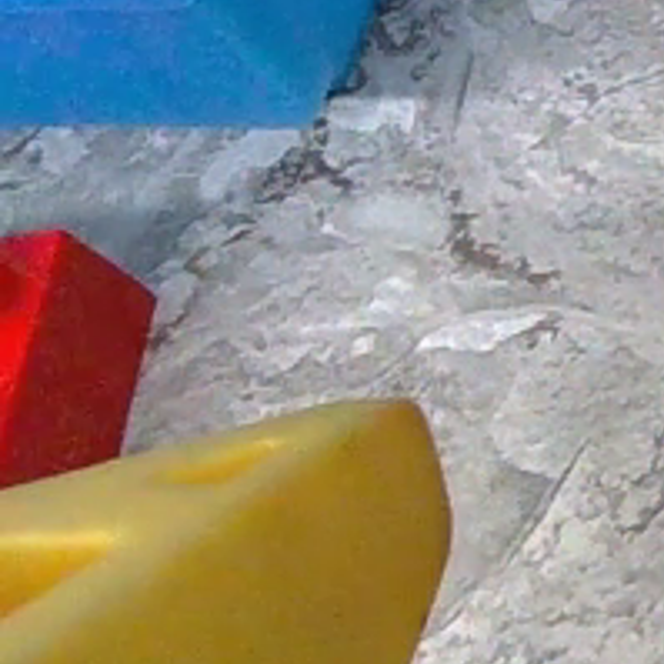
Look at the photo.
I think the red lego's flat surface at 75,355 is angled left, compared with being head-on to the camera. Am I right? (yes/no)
No.
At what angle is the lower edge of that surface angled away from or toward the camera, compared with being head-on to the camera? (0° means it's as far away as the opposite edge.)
Toward the camera by 8 degrees.
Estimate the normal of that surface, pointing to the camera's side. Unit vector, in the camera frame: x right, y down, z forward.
x=0.89, y=-0.09, z=-0.45
